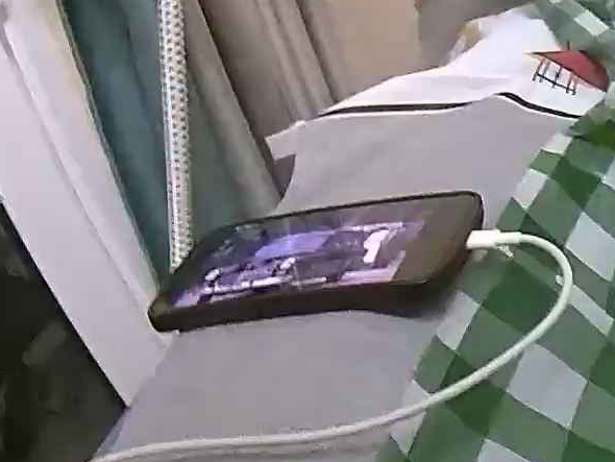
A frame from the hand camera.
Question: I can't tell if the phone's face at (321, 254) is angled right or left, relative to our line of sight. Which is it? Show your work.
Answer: Normal (right, down, forward): [-0.33, -0.84, -0.43]
Result: Left.

